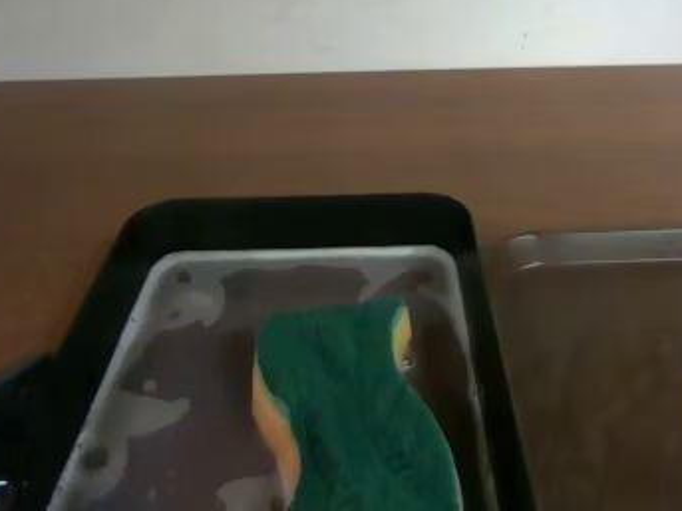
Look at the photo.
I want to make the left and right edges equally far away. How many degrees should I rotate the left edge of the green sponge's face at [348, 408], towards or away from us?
turn it 5° towards us
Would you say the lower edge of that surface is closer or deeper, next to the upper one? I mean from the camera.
closer
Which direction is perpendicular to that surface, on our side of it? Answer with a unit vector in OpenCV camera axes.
(-0.07, -0.77, -0.64)
